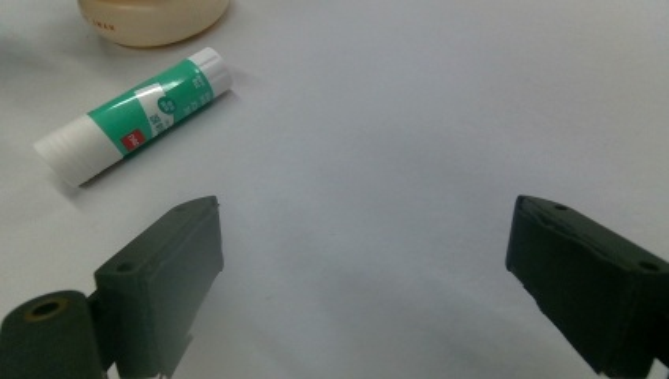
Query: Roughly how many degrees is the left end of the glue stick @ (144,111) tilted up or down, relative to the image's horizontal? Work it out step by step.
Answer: Ends: left (51,166); right (225,64)
Result: 30° down
